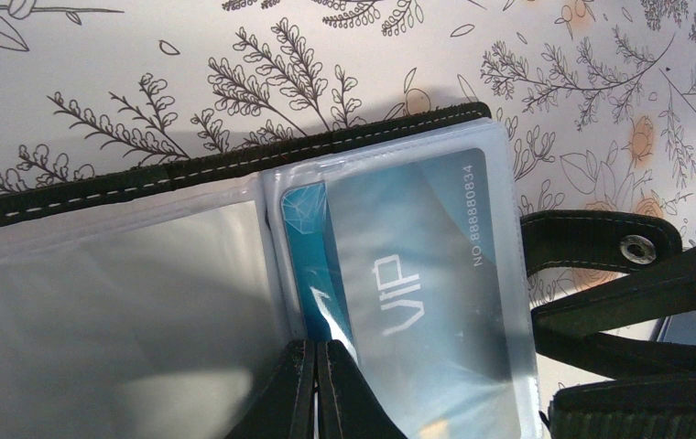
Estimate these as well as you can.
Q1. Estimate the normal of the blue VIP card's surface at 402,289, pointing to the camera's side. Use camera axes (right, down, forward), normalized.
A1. x=0.37, y=0.12, z=-0.92

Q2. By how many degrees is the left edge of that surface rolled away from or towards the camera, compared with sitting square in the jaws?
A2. towards the camera by 17 degrees

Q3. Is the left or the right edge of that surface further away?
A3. the right edge

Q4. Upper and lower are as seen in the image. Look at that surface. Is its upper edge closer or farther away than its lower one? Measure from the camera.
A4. closer

